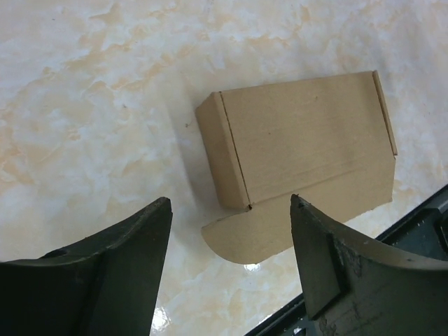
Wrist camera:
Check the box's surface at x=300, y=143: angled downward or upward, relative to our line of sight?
Up.
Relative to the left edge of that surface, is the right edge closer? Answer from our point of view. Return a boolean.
False
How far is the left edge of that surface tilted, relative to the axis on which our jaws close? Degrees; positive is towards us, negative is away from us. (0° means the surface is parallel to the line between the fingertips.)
25
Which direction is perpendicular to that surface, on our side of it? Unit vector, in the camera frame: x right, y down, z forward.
(0.39, -0.08, -0.92)
